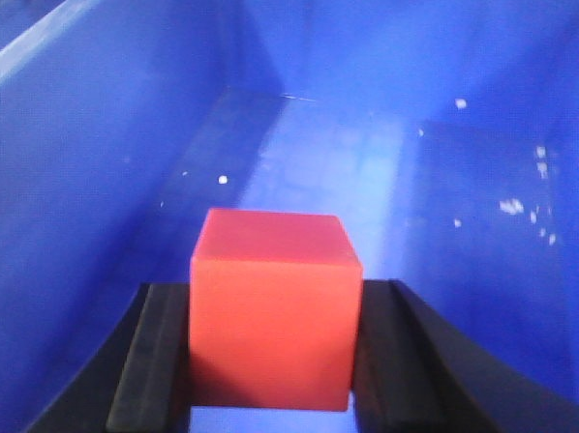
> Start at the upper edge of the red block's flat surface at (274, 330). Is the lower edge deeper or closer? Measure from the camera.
deeper
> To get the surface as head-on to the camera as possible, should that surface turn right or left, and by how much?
turn it 5 deg left
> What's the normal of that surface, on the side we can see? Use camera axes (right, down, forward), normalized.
[0.11, 0.36, -0.93]
